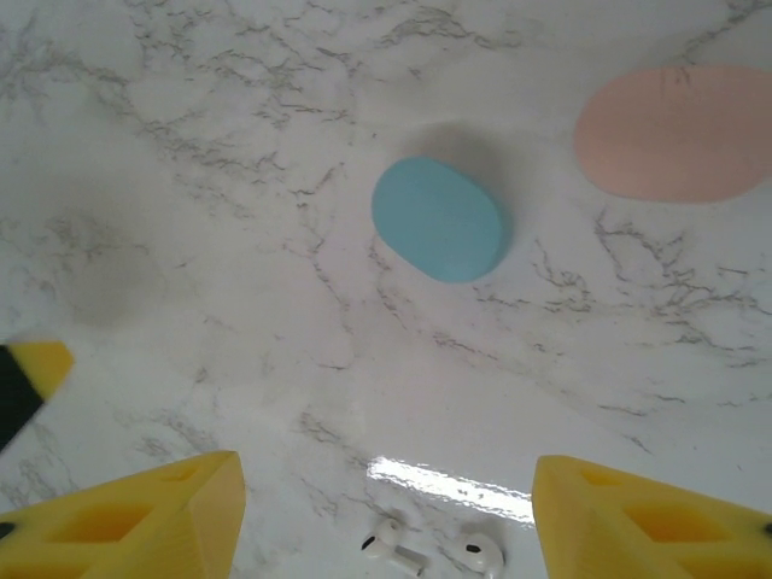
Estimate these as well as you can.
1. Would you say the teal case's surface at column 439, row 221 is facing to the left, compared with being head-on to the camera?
yep
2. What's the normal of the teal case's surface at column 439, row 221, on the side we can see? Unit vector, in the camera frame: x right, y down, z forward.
[-0.50, 0.15, -0.85]
